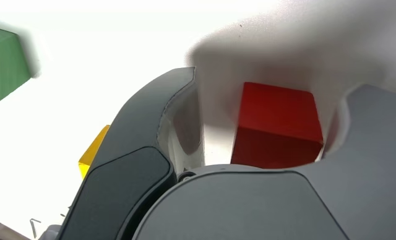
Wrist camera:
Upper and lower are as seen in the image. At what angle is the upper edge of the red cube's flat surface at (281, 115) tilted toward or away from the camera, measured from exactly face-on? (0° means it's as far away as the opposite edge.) 50 degrees away from the camera.
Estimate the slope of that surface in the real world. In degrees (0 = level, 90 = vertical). 89 degrees.
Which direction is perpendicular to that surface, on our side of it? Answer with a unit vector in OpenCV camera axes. x=0.06, y=-0.72, z=-0.69
